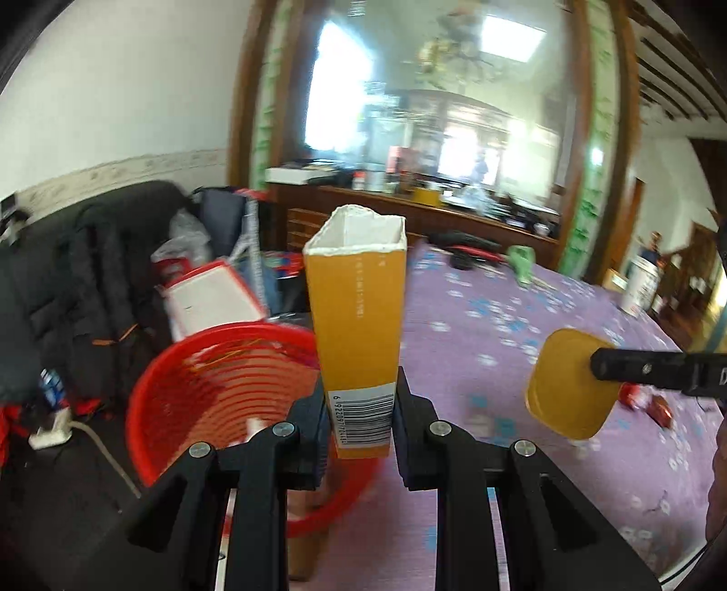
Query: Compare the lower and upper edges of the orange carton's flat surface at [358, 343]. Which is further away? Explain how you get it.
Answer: Normal (right, down, forward): (0.10, 0.51, -0.86)
Result: Lower
